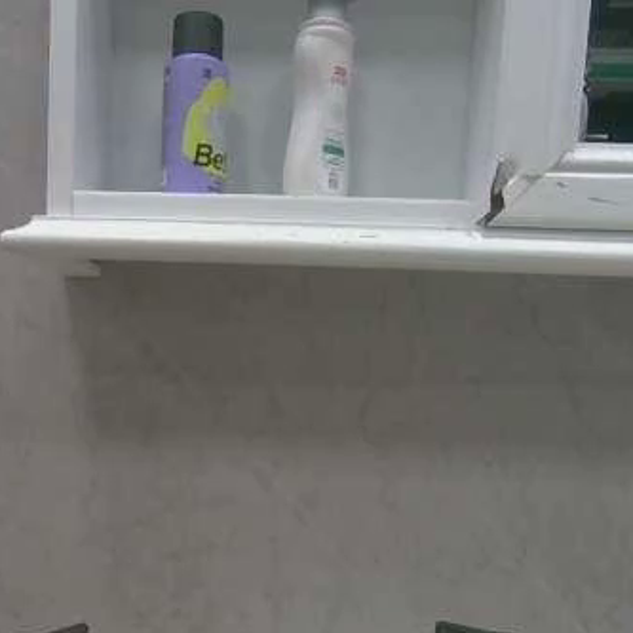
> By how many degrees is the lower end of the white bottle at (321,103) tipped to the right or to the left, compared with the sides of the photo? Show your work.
Ends: lower (315,195); upper (328,0)
Result: 4° to the left
